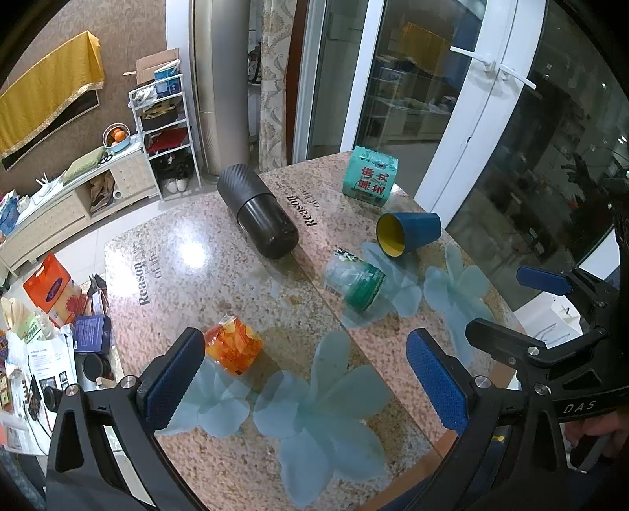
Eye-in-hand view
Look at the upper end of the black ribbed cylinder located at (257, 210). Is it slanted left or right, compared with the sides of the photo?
Left
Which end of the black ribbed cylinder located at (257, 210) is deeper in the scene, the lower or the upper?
Upper
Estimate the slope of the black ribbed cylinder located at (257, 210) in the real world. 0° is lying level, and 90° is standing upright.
8 degrees
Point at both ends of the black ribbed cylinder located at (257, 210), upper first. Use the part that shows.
(228, 167) and (287, 253)
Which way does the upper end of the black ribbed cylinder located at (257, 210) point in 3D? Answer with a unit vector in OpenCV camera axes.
[-0.57, -0.77, 0.28]
